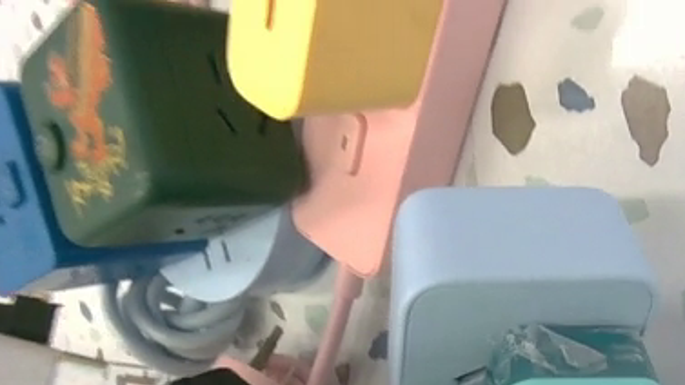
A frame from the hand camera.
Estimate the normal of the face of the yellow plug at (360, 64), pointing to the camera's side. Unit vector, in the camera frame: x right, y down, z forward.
(0.65, 0.46, -0.61)
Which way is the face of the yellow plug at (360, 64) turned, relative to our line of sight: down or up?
down
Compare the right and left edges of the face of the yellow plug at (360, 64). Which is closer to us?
left
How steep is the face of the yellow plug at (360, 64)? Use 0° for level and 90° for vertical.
89 deg
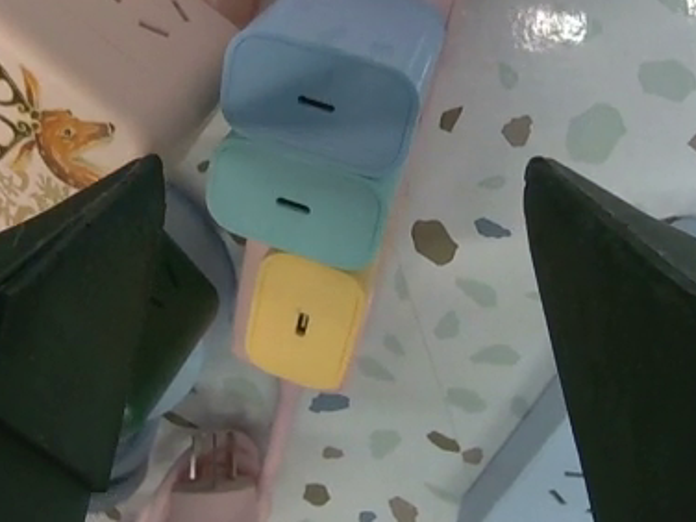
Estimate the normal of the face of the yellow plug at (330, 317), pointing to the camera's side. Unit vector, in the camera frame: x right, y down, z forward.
(-0.25, 0.61, -0.76)
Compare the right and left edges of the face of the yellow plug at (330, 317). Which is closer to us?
right
